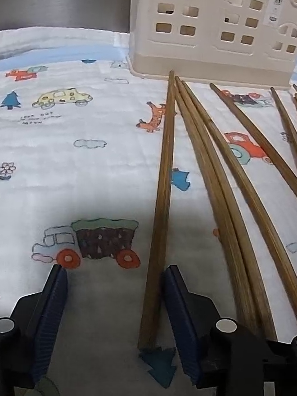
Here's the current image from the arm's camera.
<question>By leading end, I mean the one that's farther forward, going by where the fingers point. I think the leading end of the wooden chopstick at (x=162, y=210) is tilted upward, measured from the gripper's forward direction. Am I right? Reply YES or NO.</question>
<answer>YES</answer>
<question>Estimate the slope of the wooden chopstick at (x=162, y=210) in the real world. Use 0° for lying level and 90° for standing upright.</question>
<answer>1°</answer>
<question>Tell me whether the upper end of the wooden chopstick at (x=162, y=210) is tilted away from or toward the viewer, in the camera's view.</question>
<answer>Away from the viewer</answer>
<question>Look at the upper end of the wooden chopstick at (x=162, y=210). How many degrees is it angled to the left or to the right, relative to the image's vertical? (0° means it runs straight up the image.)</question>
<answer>To the right by 6°</answer>
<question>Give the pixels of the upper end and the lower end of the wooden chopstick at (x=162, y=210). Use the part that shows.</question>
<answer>(x=171, y=70) and (x=144, y=349)</answer>
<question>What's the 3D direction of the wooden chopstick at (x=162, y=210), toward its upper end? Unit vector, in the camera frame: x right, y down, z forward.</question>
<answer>(0.10, -0.78, 0.62)</answer>
